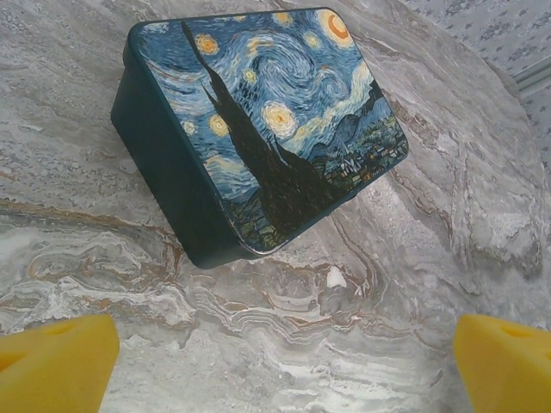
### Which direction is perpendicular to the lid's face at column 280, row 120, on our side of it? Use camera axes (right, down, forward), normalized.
[0.54, -0.27, -0.80]

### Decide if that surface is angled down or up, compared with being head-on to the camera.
up

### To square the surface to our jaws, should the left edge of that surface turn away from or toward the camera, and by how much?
turn it away from the camera by 34 deg

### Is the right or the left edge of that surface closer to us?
the left edge

